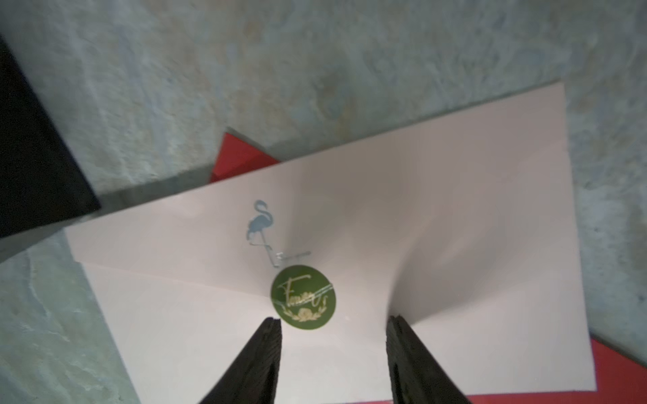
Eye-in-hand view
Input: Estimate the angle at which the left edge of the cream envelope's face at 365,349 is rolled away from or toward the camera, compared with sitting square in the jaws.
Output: Away from the camera by 7°.
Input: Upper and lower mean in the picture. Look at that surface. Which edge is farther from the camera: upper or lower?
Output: The lower edge.
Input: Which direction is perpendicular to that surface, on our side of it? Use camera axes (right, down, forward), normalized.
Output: [-0.16, 0.27, -0.95]
